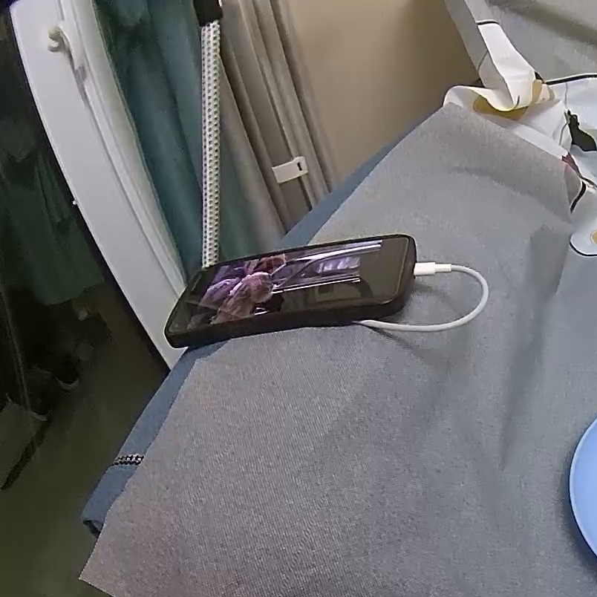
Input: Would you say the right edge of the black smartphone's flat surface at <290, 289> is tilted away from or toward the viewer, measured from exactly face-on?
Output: toward the viewer
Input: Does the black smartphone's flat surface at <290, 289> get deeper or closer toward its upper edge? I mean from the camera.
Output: deeper
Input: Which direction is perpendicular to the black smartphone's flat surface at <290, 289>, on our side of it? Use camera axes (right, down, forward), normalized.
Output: [-0.28, -0.79, -0.55]
